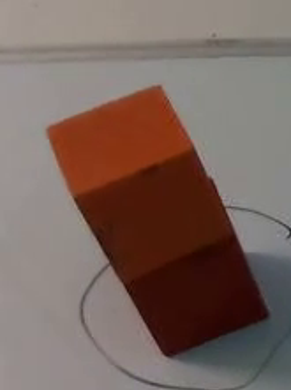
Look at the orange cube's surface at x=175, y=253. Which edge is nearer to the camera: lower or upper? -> The upper edge
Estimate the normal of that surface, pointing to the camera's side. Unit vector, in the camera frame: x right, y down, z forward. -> [0.22, 0.56, -0.80]
